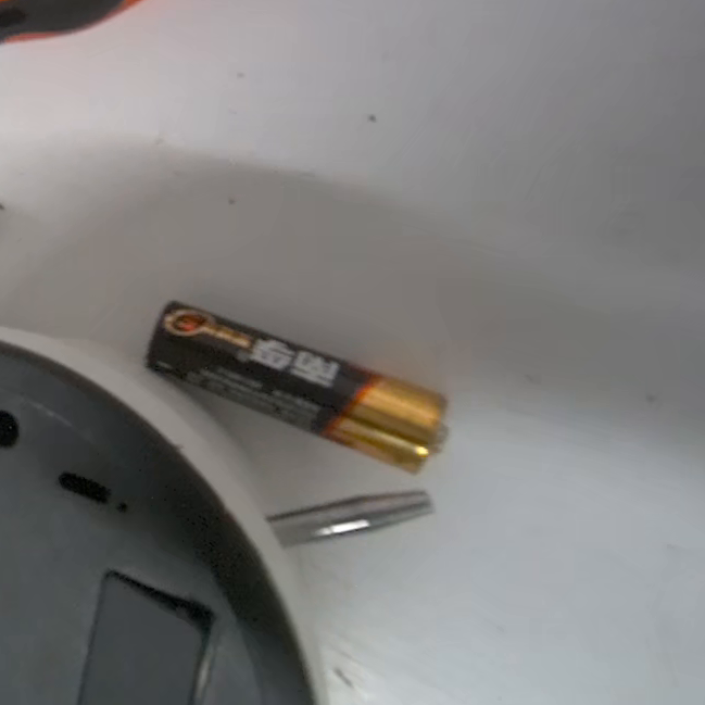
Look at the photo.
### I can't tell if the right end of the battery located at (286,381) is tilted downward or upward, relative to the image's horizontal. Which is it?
downward

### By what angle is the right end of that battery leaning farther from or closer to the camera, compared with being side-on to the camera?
5° closer to the camera

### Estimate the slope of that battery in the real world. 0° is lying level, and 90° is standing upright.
3°

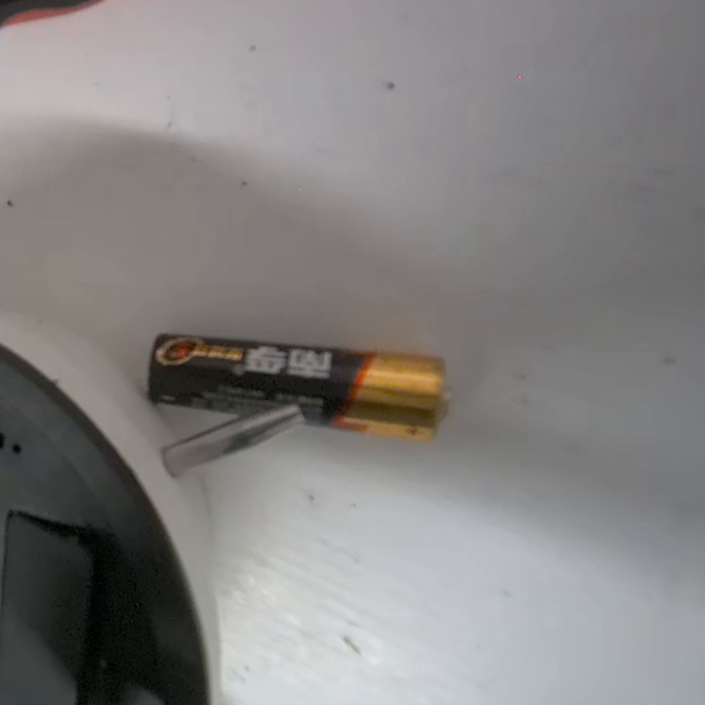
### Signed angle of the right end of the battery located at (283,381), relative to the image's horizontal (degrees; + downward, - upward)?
8

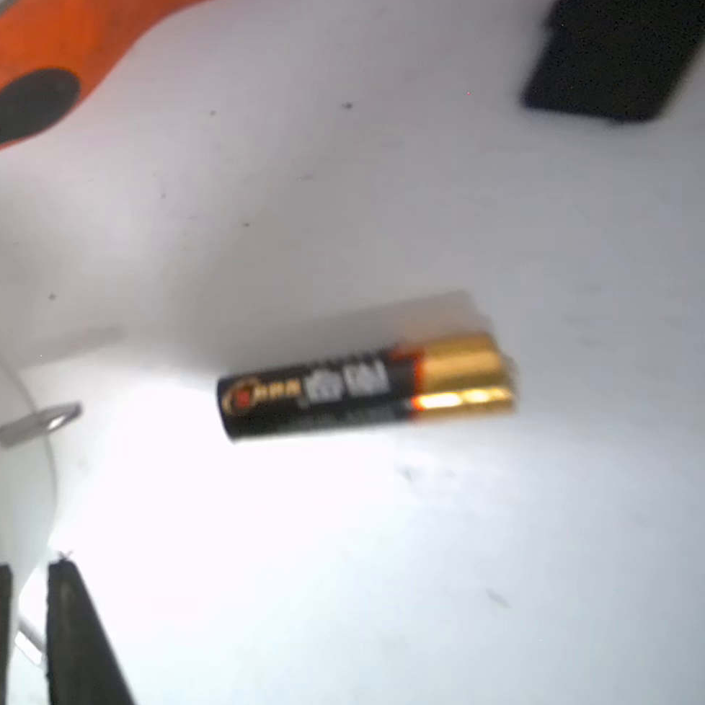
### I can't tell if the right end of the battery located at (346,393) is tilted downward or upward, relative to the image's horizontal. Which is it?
upward

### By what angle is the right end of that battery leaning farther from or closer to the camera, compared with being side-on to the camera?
1° farther from the camera

